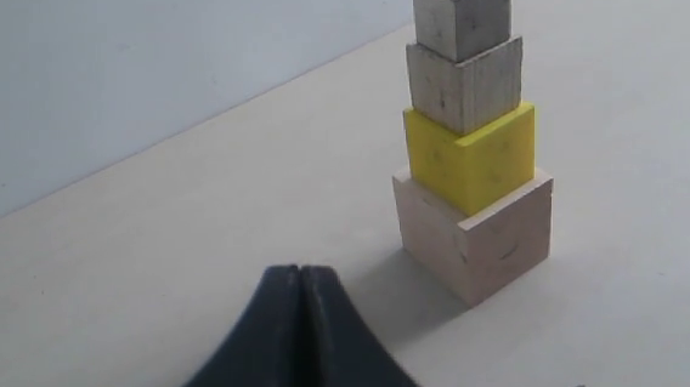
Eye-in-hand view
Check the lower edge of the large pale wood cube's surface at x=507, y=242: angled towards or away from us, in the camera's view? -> away
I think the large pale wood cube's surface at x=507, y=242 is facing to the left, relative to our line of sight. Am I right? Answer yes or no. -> no
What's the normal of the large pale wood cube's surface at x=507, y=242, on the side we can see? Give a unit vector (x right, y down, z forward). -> x=0.56, y=0.47, z=-0.69
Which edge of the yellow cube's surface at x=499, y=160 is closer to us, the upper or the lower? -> upper
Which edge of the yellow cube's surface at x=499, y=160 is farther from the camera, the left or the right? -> right
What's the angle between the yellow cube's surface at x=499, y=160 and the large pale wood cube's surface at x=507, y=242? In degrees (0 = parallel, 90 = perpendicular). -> 0 degrees
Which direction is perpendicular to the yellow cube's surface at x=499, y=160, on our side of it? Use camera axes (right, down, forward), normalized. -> x=0.56, y=0.47, z=-0.69
